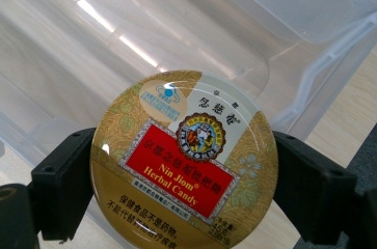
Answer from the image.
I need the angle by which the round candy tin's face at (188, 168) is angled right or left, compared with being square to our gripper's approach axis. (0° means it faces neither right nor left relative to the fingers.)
left by 3 degrees
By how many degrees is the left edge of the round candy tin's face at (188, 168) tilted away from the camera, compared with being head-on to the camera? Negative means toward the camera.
-6
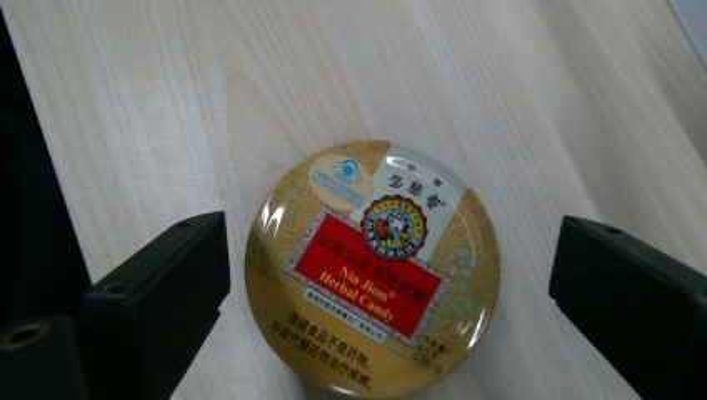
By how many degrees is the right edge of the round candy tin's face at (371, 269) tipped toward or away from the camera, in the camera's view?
away by 4 degrees
